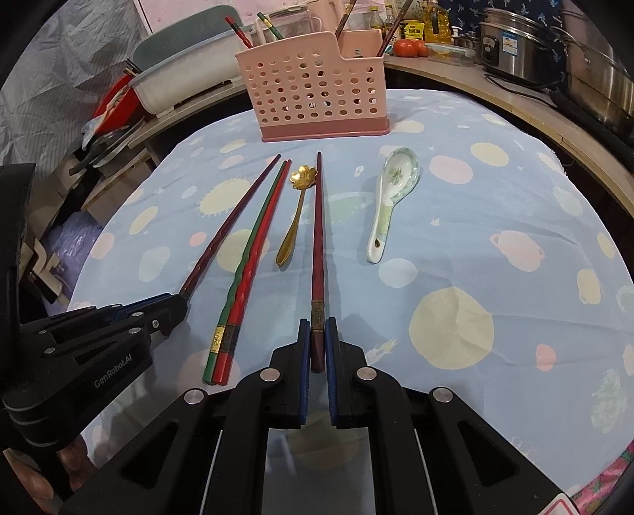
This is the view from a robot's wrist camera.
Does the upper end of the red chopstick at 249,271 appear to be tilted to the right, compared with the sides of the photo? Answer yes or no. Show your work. Ends: upper 290,160; lower 219,384
Result: yes
